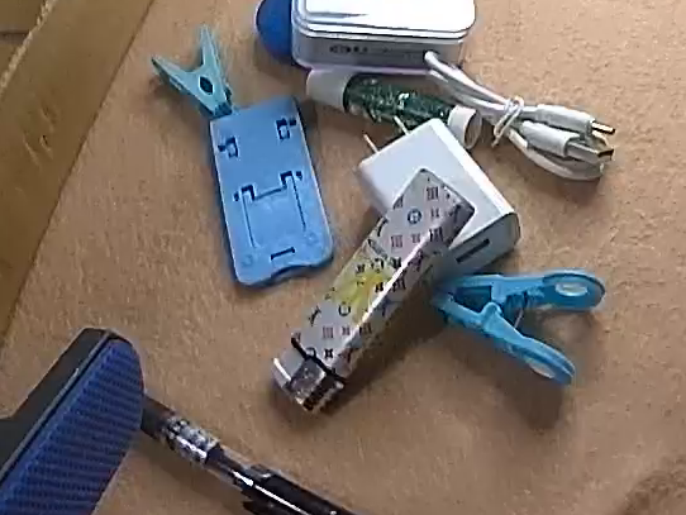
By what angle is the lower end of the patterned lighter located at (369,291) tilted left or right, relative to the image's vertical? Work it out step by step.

Ends: lower (289,397); upper (448,184)
Result: left by 37 degrees

